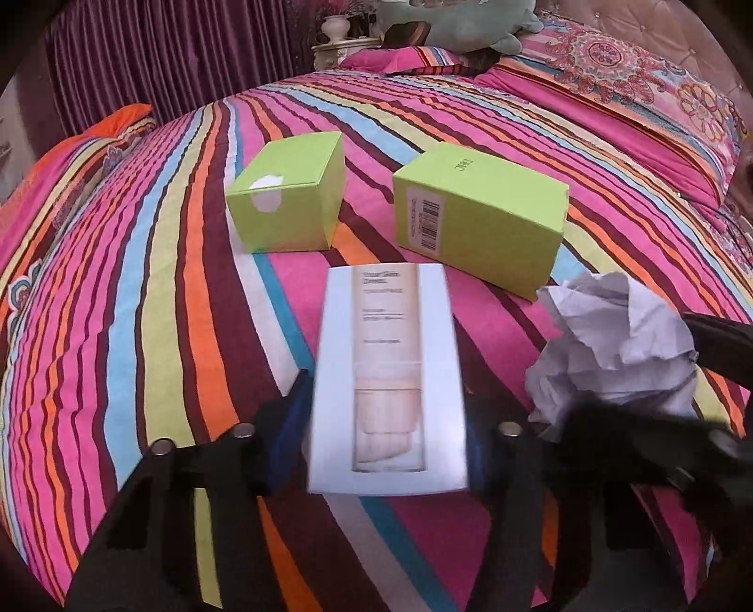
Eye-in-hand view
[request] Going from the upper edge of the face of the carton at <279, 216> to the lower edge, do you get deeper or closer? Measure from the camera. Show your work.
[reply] Normal (right, down, forward): [-0.03, 0.79, -0.61]
Result: Deeper
